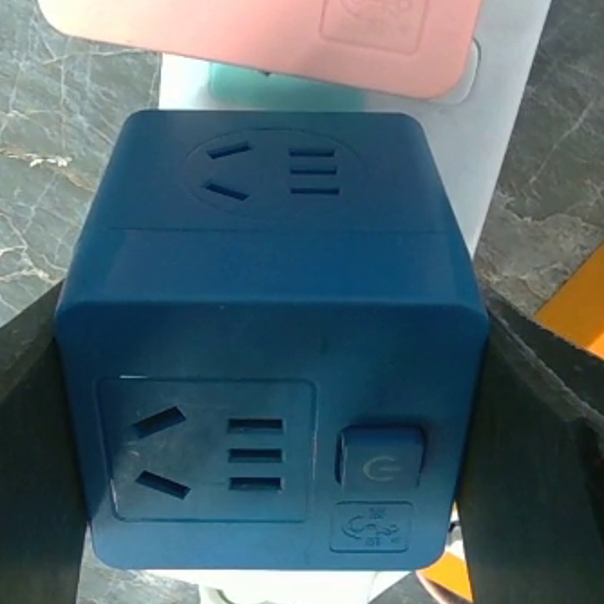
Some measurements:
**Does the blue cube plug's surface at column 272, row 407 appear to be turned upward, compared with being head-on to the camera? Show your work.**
Normal (right, down, forward): (0.02, 0.56, -0.83)
Result: No

